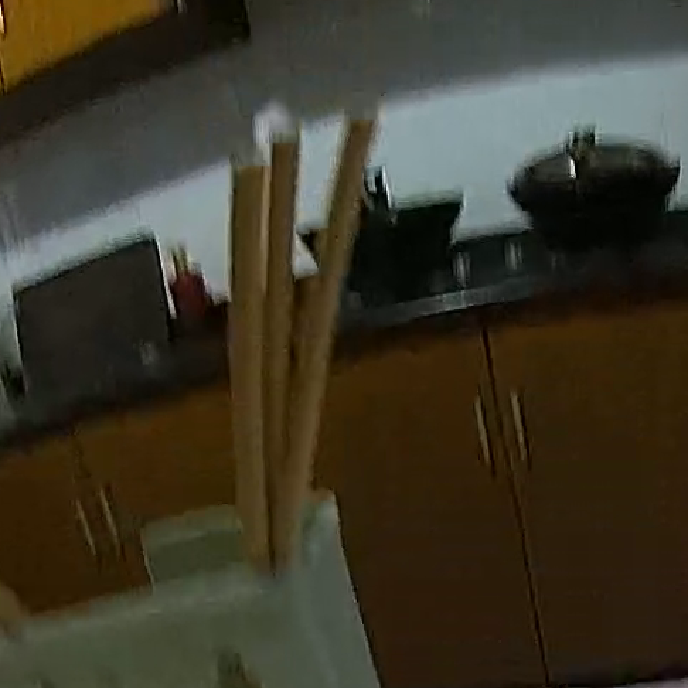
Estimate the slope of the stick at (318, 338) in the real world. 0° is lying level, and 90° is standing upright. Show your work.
Ends: upper (364, 116); lower (286, 564)
Axis, lower to upper (right, down, forward): x=0.15, y=-0.93, z=-0.33
Up: x=-0.23, y=-0.97, z=-0.08
Result: 64 deg.
